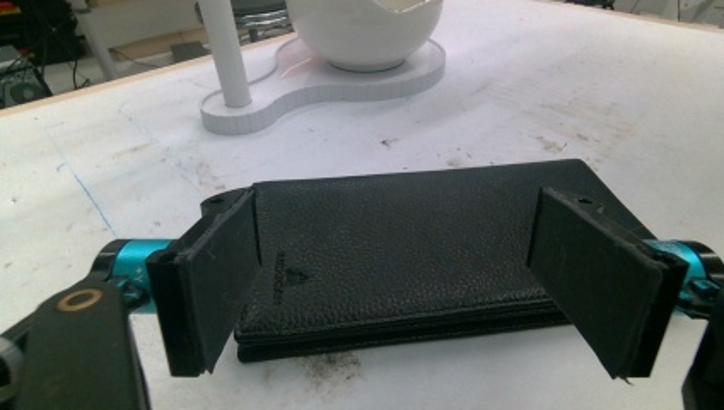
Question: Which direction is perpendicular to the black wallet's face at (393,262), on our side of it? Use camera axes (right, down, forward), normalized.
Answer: (0.00, -0.75, -0.66)

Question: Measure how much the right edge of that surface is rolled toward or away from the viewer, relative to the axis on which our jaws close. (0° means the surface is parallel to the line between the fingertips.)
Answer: 0 deg

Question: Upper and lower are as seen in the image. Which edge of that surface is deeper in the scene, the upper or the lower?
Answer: The upper edge

